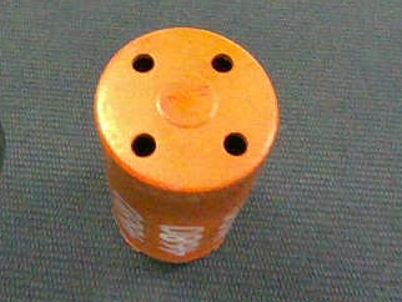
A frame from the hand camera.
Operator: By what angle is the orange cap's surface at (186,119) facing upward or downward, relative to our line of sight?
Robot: upward by 27°
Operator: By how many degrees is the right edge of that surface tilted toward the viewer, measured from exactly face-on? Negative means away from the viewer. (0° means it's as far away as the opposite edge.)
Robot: -4
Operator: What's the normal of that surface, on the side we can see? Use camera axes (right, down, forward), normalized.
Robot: (0.09, -0.40, -0.91)
